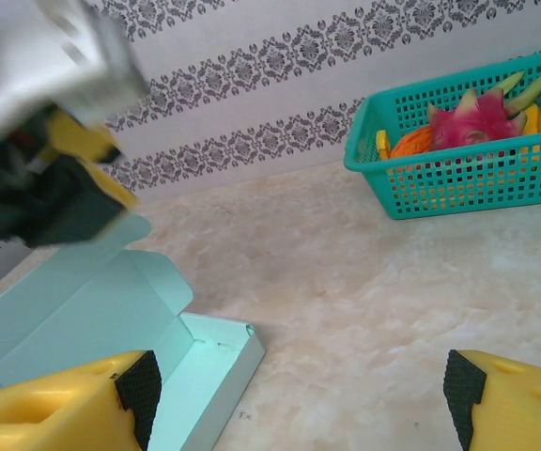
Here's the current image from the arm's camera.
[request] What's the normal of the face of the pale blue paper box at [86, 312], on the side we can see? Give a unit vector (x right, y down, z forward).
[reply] [0.78, -0.03, -0.63]
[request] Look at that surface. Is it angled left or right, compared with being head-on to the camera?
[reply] Right.
